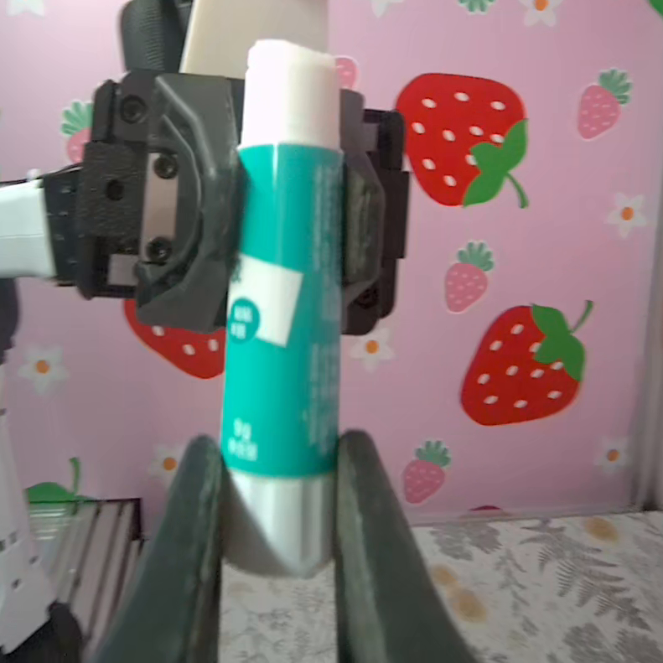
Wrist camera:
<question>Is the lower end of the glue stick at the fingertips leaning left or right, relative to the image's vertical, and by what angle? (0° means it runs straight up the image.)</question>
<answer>Left by 2°.</answer>
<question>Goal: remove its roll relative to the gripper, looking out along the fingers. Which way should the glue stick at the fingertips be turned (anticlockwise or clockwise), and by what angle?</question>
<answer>Turn it anticlockwise by 3°.</answer>
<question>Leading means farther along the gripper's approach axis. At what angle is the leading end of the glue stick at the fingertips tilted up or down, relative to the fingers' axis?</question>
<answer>Up by 46°.</answer>
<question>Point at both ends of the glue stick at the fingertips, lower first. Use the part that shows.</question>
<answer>x=280, y=575 and x=296, y=41</answer>
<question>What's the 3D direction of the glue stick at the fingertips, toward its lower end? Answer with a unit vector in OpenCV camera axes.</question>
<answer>[-0.03, 1.00, -0.01]</answer>
